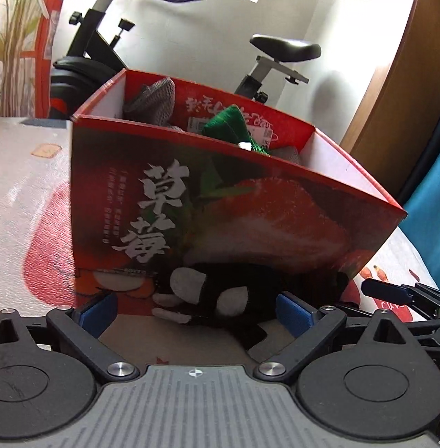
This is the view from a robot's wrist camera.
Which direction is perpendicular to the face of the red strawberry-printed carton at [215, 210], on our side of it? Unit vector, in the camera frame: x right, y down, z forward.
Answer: [0.18, 0.64, -0.74]
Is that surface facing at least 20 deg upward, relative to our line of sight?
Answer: Nope.
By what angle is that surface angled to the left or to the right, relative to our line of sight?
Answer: Right by 12 deg.
